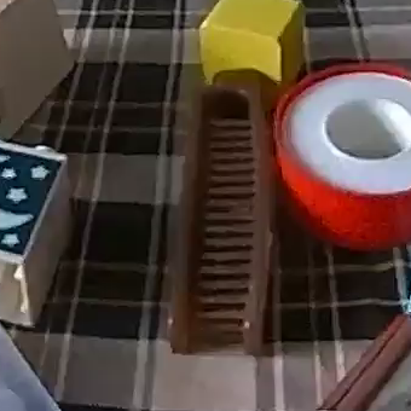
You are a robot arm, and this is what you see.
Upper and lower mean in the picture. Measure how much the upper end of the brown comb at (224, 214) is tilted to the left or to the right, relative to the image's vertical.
To the right by 4°
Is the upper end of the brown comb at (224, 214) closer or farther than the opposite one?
Farther
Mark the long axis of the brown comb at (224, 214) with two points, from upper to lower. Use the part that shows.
(233, 73) and (213, 355)
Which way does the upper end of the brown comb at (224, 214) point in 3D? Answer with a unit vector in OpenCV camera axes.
x=0.07, y=-0.75, z=0.66
